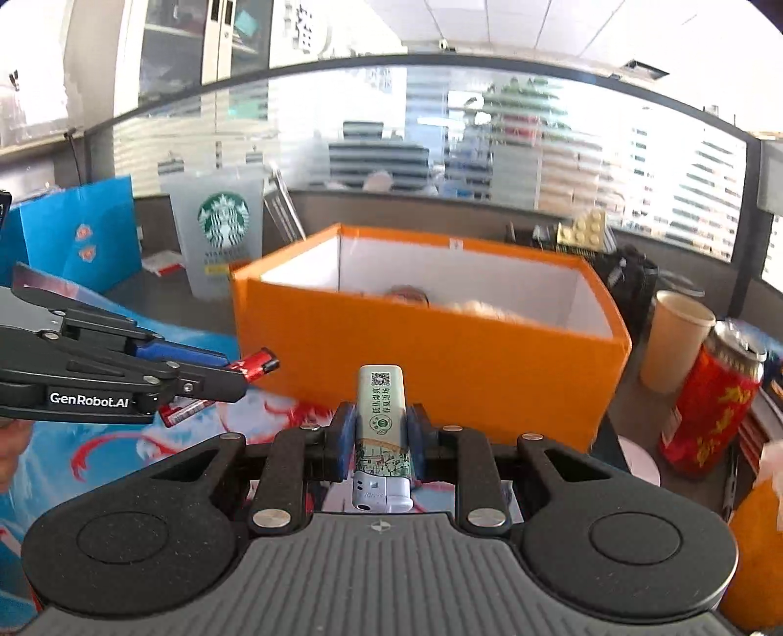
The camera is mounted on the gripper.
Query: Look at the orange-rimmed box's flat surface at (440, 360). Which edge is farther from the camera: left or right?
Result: the left edge
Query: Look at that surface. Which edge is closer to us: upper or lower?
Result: the upper edge
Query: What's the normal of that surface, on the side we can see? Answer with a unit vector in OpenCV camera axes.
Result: (-0.31, 0.39, -0.87)
